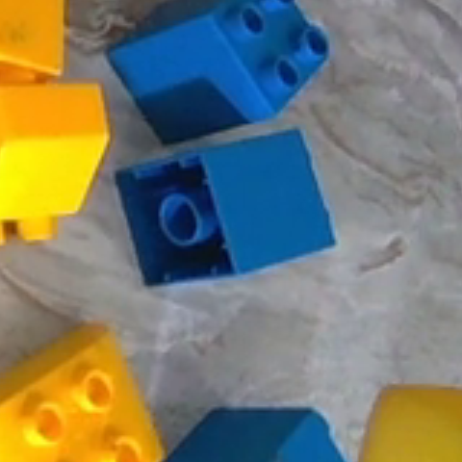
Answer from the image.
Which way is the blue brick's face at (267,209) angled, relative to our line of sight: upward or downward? up
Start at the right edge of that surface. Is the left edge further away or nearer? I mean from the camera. nearer
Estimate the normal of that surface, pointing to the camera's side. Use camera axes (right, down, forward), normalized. (0.73, -0.11, -0.67)
